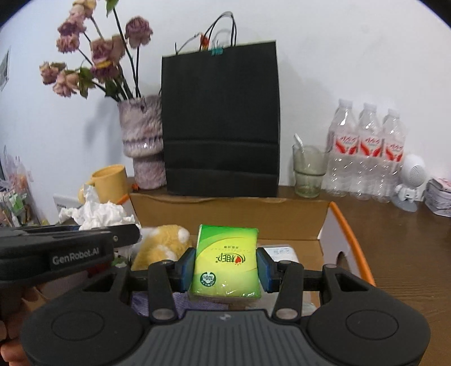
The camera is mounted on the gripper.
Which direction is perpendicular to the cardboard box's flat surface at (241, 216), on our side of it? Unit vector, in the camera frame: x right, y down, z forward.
(-0.18, 0.37, -0.91)
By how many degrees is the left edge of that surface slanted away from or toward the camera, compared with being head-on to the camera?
away by 7 deg
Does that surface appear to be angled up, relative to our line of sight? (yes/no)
no
